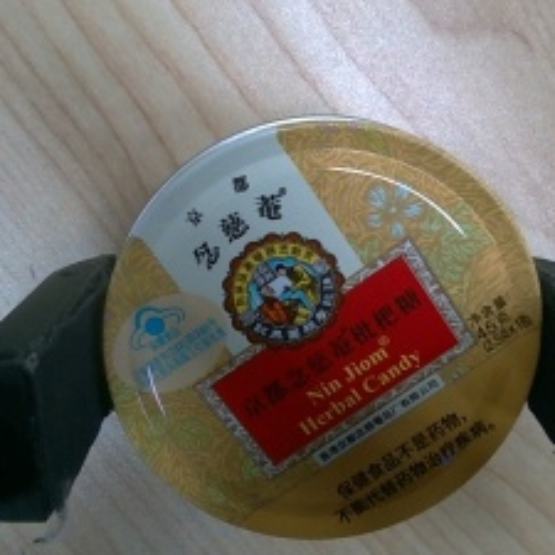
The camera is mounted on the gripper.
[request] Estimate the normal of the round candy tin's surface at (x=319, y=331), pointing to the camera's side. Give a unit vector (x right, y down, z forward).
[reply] (0.05, 0.23, -0.97)
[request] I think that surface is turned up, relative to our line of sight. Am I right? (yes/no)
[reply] No
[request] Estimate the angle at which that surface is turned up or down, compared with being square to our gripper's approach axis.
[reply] 6° up
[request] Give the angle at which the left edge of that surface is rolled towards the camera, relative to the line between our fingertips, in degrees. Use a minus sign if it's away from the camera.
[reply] 2
